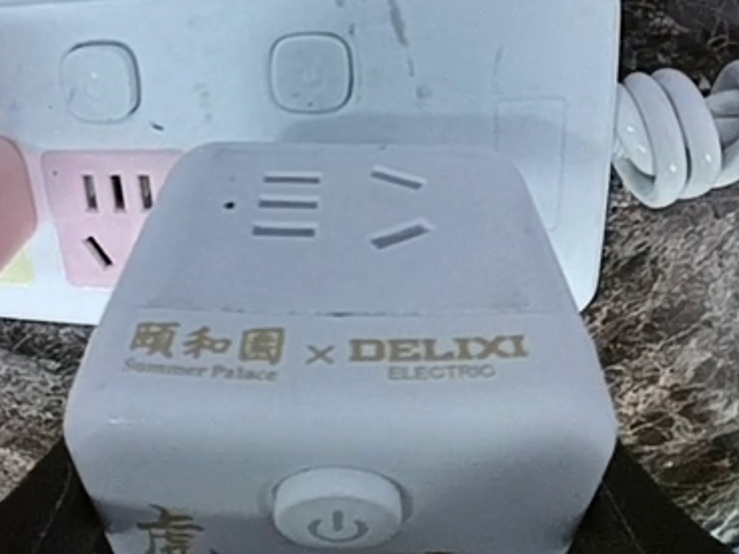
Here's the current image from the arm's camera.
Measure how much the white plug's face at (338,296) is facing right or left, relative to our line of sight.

right by 1°

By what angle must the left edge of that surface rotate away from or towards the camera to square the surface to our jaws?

turn it away from the camera by 1°

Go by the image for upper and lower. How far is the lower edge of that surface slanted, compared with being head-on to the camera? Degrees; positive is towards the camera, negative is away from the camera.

53

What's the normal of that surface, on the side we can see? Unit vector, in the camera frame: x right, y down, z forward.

(0.03, -0.81, -0.58)

